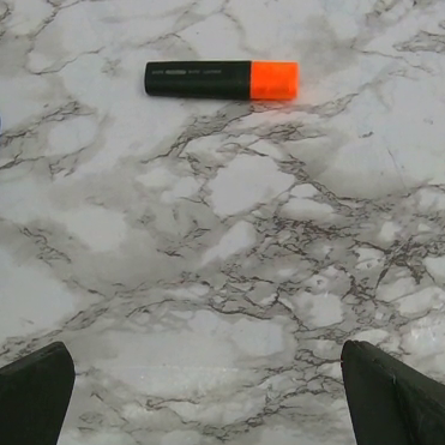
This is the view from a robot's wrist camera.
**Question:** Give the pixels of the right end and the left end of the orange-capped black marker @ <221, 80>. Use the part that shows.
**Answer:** <298, 83> and <145, 77>

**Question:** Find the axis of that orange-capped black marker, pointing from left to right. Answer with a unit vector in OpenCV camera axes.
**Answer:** x=1.00, y=0.06, z=-0.07

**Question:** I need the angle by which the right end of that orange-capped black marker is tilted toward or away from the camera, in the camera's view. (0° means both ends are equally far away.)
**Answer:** 5° toward.

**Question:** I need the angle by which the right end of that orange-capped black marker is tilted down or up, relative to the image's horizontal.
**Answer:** 2° down.

